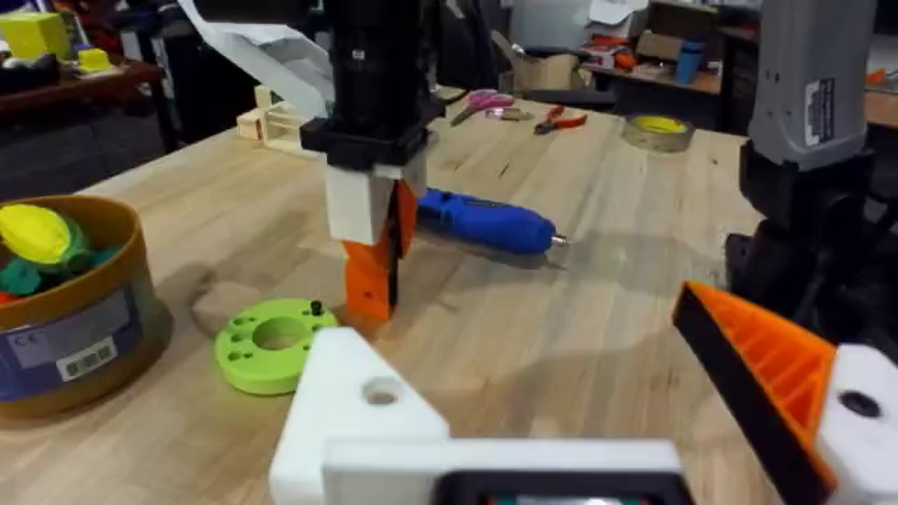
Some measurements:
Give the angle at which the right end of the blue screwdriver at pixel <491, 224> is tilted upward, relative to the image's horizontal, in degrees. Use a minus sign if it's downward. -15
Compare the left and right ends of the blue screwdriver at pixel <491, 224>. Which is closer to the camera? The right end.
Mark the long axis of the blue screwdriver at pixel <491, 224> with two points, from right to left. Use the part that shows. <567, 243> and <417, 205>
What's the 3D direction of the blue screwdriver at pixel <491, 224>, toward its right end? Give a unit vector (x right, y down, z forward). [0.91, 0.26, -0.33]
